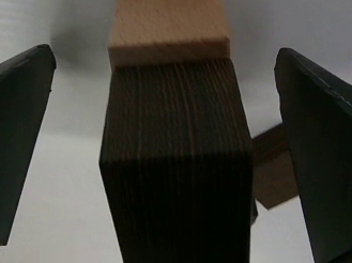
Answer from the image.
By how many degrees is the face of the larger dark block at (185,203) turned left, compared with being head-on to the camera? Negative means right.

-3

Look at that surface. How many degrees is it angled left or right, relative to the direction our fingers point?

2° right

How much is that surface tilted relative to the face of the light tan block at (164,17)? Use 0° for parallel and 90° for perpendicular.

83°

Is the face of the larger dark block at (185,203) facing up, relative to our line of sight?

no

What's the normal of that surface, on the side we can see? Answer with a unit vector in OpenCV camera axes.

(0.02, 0.66, -0.75)

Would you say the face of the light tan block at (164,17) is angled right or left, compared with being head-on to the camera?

left

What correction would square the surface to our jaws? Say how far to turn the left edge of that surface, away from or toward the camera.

turn it 4° toward the camera

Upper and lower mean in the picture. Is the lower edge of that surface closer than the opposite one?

yes

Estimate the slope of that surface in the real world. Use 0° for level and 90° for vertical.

89°

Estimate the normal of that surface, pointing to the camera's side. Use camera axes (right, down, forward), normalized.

(-0.08, -0.66, -0.75)

